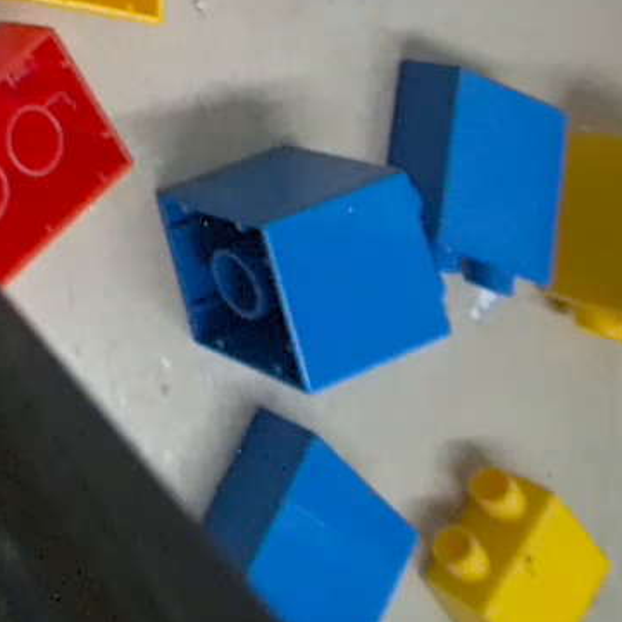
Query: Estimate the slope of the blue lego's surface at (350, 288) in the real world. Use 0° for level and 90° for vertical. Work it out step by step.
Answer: Normal (right, down, forward): x=0.67, y=0.15, z=-0.73
Up: x=0.67, y=0.18, z=-0.72
Result: 2°
